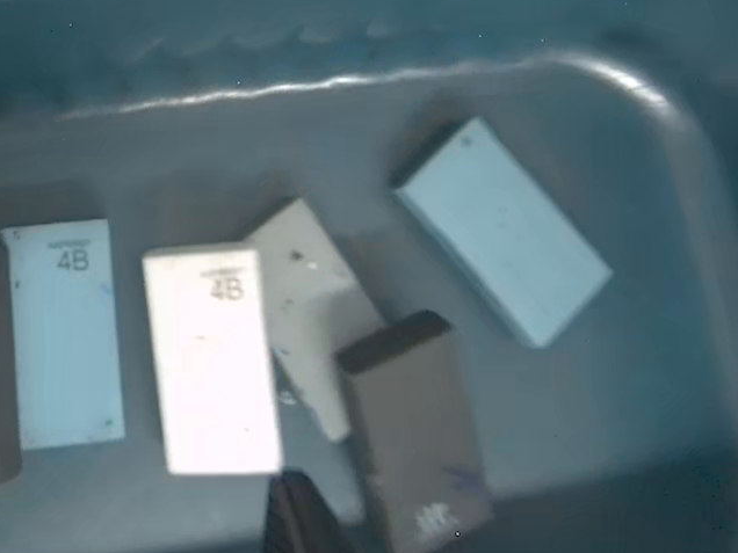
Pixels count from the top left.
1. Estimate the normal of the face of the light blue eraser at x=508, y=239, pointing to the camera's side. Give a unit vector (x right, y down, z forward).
x=0.31, y=0.10, z=-0.95
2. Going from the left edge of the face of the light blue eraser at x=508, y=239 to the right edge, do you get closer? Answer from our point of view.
no
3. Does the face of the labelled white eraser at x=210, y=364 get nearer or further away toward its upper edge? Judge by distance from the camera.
nearer
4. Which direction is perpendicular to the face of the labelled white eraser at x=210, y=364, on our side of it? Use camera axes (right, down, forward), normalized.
x=0.16, y=0.26, z=-0.95
